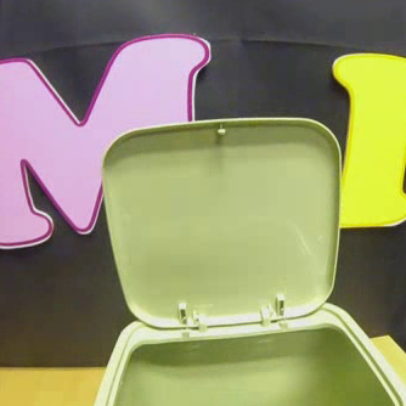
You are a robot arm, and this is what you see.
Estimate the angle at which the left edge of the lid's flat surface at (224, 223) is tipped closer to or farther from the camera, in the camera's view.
closer to the camera by 6°
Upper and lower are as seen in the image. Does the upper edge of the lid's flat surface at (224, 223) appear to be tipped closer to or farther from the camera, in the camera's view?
closer to the camera
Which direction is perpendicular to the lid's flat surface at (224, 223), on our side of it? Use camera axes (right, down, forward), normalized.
x=0.05, y=0.22, z=-0.97
